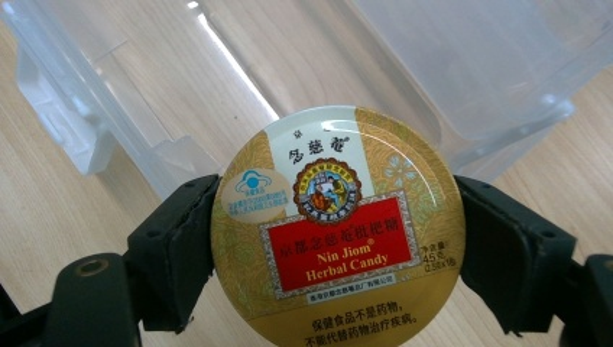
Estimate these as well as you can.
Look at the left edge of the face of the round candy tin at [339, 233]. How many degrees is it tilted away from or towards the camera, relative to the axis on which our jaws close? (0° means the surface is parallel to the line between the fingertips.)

1° towards the camera

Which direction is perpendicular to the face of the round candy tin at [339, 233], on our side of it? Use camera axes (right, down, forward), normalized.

[0.02, 0.00, -1.00]

